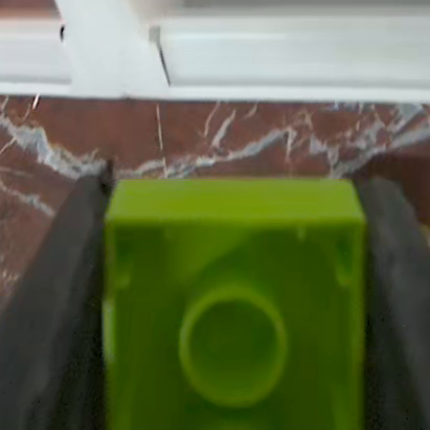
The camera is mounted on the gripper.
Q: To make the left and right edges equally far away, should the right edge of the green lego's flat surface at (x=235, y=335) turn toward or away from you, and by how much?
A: Turn it 4 degrees toward me.
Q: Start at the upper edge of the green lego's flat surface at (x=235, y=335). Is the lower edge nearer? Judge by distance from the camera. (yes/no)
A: No.
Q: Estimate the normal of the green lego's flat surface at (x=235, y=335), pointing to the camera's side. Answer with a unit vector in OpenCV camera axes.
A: [0.03, 0.46, -0.89]
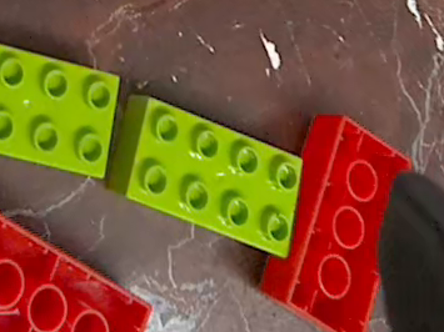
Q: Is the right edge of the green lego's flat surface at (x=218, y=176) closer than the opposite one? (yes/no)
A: No.
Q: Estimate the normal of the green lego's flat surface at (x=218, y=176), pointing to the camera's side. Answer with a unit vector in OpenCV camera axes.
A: [0.46, 0.10, -0.88]
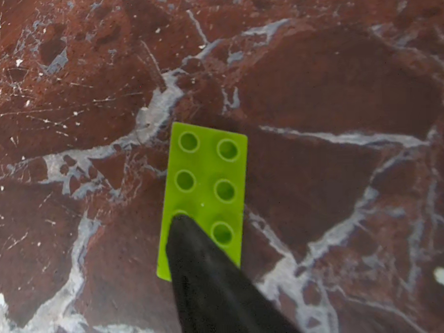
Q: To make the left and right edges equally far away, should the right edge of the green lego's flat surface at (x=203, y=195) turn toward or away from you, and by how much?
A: Turn it 3 degrees toward me.
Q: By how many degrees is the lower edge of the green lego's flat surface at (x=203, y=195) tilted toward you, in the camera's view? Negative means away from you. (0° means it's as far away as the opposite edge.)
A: -5
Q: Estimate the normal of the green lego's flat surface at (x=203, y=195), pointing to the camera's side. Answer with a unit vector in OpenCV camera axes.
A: [0.09, 0.02, -1.00]
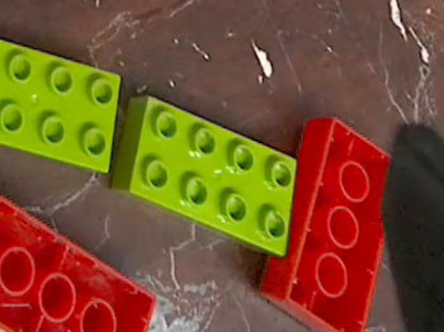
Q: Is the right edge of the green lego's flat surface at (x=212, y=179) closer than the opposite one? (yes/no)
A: No.
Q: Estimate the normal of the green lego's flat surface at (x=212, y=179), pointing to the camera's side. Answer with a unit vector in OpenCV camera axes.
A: [0.47, 0.02, -0.88]
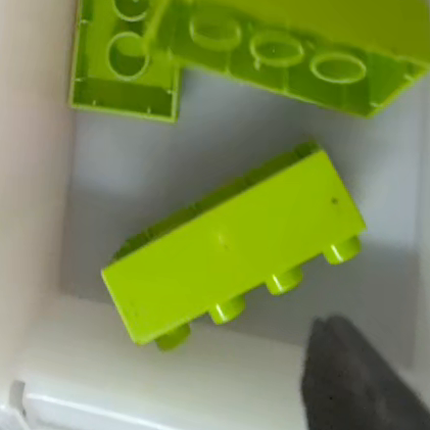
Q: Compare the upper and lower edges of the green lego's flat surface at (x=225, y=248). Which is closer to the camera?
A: Upper.
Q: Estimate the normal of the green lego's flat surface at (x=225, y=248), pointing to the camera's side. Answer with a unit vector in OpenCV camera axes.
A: [-0.05, 0.21, -0.98]
